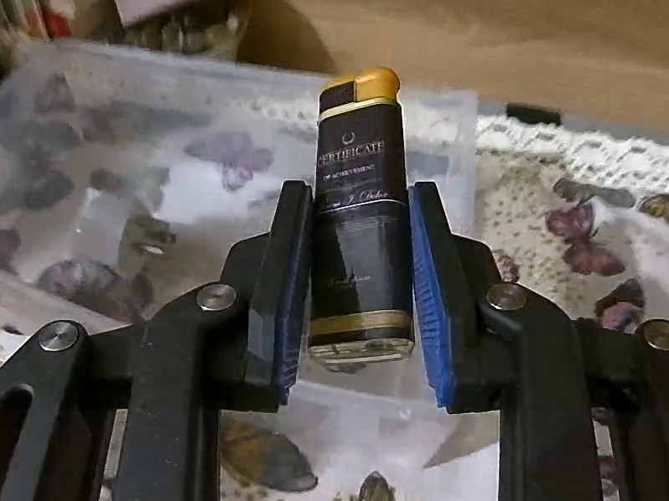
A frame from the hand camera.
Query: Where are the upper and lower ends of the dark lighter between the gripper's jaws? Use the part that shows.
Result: 358,68 and 364,368
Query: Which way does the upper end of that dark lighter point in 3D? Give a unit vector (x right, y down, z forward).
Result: (0.02, -0.89, 0.46)
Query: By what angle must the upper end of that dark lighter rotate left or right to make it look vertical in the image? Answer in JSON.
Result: {"turn": "right", "degrees": 1}
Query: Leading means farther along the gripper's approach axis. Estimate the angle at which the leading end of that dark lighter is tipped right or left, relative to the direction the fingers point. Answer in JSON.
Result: {"direction": "none", "degrees": 0}
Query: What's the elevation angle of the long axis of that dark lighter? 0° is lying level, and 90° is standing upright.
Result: 8°
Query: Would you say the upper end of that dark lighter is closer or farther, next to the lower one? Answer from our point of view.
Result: Farther
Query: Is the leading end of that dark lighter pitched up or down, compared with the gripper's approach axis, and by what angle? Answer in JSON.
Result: {"direction": "up", "degrees": 28}
